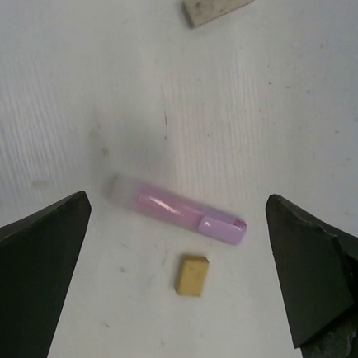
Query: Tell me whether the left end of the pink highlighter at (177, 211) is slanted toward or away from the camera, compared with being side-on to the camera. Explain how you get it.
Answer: Ends: left (111, 186); right (244, 235)
Axis, right to left (right, down, forward): (-0.90, -0.36, -0.27)
Result: toward
